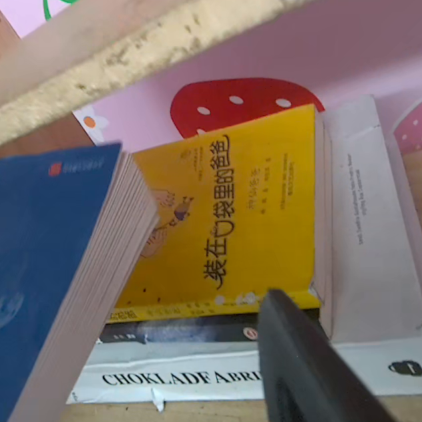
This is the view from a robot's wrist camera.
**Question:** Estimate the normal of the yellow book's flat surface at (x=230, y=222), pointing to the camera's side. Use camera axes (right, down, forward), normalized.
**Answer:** x=-0.48, y=-0.65, z=-0.59

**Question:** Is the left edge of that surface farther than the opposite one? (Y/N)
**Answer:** Y

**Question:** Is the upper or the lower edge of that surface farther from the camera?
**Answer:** The upper edge

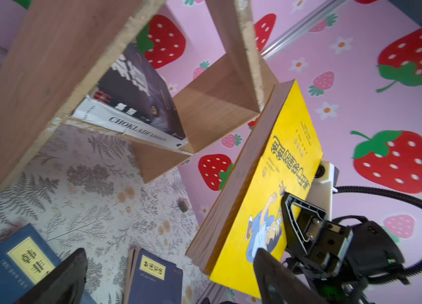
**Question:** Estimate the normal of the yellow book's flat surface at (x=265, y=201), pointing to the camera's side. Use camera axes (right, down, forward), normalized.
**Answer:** x=0.74, y=0.07, z=-0.67

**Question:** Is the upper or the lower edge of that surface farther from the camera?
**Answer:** The lower edge

